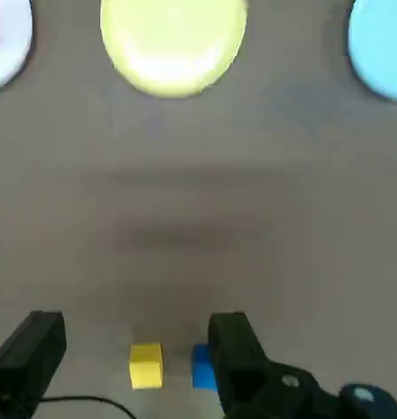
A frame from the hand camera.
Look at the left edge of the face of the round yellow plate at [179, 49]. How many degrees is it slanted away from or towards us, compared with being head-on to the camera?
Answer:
towards us by 1°
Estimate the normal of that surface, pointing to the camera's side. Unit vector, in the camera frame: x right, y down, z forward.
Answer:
(0.08, 0.23, -0.97)
